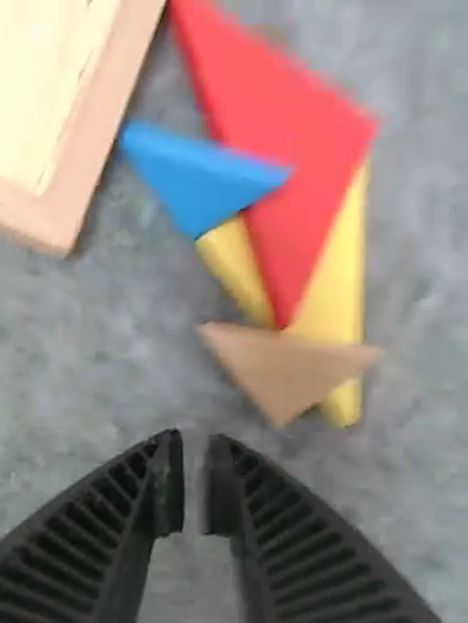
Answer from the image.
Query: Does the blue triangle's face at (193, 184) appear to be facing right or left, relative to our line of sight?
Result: left
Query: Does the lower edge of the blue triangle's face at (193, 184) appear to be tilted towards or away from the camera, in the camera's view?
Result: away
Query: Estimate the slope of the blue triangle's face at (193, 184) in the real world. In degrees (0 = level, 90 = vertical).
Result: 68°
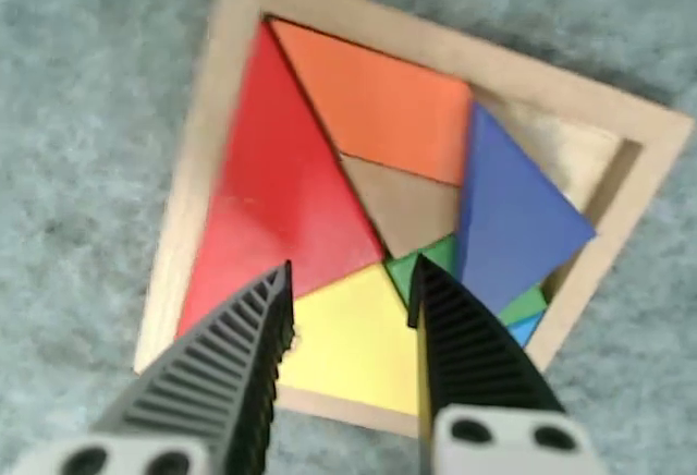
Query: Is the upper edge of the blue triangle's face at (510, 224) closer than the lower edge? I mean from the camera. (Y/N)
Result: Y
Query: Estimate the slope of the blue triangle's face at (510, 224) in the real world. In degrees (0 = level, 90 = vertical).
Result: 2°
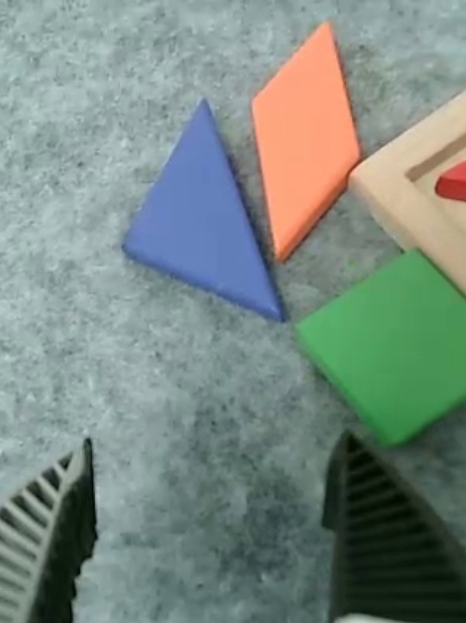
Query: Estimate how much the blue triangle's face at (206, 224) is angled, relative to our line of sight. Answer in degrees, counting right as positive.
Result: -12
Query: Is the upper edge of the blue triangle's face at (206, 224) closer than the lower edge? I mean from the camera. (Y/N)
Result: N
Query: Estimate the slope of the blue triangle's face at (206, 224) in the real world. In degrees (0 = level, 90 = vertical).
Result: 5°
